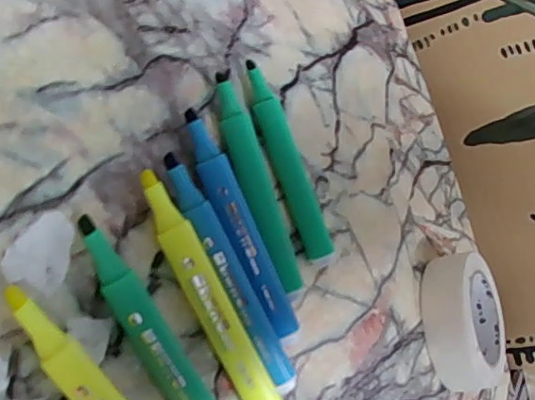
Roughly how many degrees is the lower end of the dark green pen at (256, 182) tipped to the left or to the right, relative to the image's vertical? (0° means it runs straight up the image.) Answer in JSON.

{"direction": "right", "degrees": 20}

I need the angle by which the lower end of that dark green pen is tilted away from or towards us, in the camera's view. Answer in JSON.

{"direction": "towards", "degrees": 5}

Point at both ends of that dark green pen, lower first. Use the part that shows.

(296, 293) and (217, 73)

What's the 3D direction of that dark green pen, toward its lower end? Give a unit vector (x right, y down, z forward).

x=0.34, y=0.94, z=-0.05

